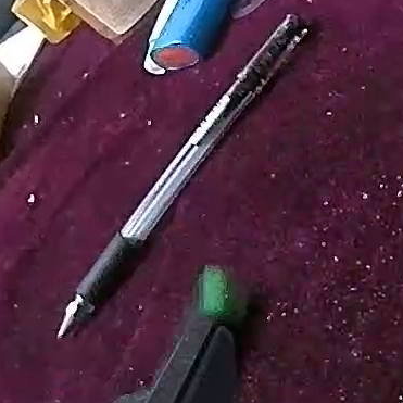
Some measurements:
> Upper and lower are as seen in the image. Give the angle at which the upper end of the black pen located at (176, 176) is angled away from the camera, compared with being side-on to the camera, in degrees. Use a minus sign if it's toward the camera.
-6
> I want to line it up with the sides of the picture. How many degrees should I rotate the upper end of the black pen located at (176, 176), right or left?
Turn it 37 degrees left
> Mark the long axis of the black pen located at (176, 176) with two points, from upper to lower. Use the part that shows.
(302, 19) and (59, 338)
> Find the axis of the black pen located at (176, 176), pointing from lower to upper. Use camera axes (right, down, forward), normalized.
(0.61, -0.78, -0.10)
